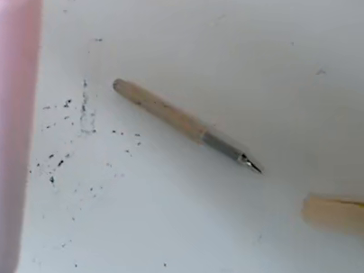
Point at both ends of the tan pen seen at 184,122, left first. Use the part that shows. 114,81 and 263,169
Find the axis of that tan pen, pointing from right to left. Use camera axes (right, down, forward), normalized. (-0.74, -0.43, 0.52)
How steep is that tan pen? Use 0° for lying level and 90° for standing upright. 1°
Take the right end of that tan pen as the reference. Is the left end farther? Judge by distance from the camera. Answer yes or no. yes
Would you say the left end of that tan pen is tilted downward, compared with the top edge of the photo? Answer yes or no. no
